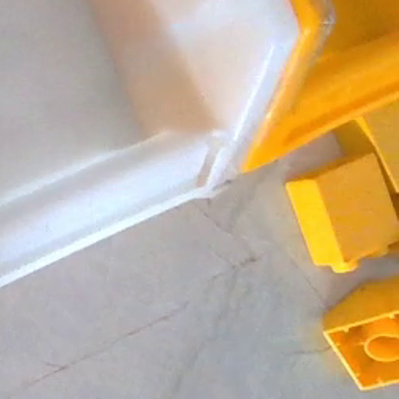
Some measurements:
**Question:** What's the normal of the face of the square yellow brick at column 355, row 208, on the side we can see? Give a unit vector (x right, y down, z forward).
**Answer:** x=0.56, y=-0.07, z=-0.83

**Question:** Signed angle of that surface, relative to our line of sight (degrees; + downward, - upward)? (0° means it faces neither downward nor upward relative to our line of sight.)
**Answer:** -4

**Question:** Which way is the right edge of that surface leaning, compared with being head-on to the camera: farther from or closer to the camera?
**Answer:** Farther

